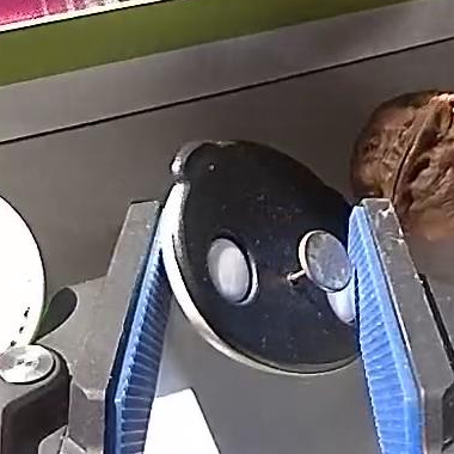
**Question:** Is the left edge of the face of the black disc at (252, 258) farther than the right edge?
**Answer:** No

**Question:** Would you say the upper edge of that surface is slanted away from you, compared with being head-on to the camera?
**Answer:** Yes

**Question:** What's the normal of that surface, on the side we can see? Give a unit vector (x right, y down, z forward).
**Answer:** x=0.55, y=-0.32, z=-0.77

